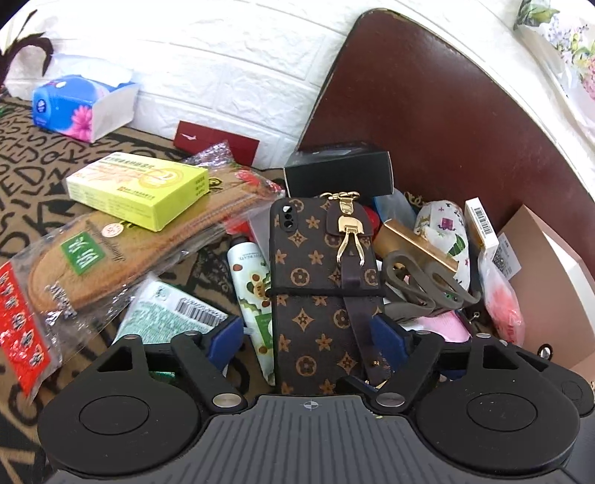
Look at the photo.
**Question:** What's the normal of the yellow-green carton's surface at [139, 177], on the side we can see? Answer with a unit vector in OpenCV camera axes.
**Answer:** [0.15, -0.79, -0.60]

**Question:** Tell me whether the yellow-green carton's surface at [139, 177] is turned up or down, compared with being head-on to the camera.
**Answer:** up

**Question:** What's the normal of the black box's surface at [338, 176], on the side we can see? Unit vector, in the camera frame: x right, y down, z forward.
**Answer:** [-0.07, 0.40, -0.91]

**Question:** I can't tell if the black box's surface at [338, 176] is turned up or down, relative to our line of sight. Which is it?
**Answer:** down

